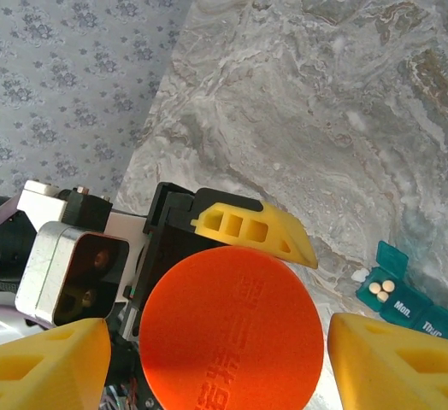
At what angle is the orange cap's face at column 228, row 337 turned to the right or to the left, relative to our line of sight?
Left by 6 degrees

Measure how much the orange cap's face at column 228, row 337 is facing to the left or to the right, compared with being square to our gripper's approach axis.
Left by 9 degrees

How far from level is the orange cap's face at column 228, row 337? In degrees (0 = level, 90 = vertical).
35 degrees

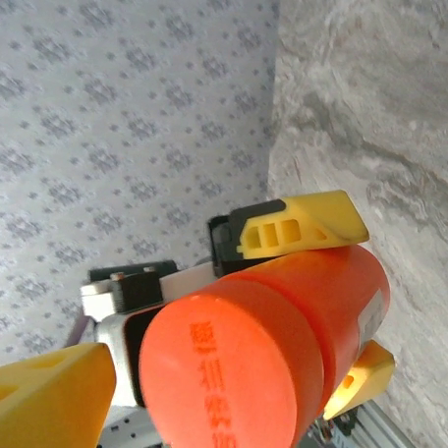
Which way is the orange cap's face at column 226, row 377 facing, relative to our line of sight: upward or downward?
Down

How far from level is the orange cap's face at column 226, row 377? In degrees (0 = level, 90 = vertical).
37 degrees

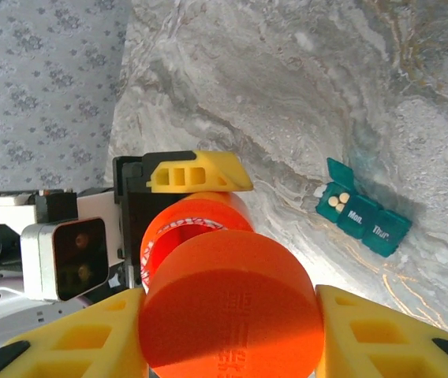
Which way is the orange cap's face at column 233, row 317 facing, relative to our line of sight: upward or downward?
Down

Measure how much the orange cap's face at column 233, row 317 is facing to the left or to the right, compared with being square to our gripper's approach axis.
Left by 1 degree

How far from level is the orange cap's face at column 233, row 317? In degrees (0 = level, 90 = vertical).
45 degrees

